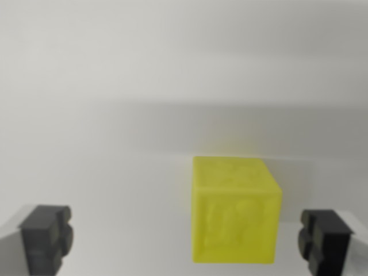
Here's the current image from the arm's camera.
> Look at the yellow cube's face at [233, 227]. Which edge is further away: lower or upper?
the lower edge
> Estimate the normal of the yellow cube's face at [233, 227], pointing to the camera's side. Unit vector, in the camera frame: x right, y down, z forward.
[0.02, 0.26, -0.96]
